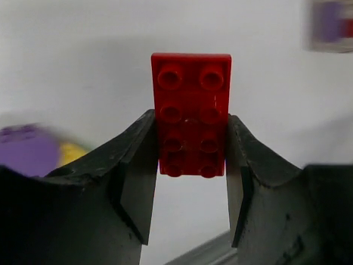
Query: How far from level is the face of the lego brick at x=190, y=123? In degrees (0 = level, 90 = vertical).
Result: 37 degrees
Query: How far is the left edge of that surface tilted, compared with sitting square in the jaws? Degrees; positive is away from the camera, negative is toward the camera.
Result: -2
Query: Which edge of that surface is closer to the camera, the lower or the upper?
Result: upper
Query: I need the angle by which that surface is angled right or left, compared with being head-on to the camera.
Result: 1 degree left
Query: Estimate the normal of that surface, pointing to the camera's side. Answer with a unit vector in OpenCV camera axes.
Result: (-0.05, 0.58, -0.82)
